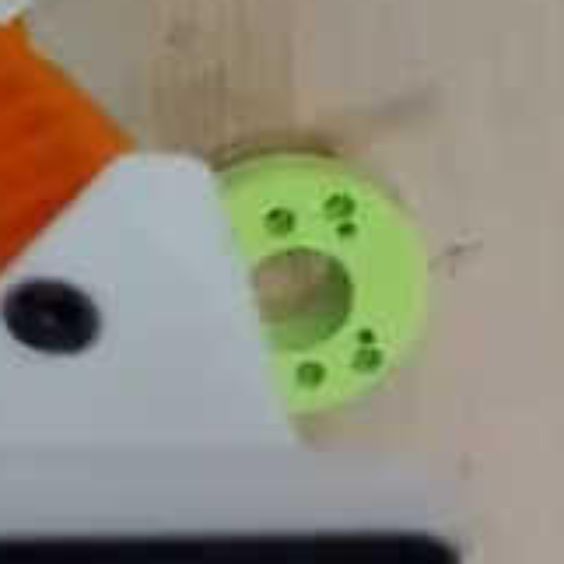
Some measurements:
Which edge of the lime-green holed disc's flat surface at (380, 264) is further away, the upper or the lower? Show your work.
Normal (right, down, forward): [0.34, 0.45, -0.82]
Result: lower

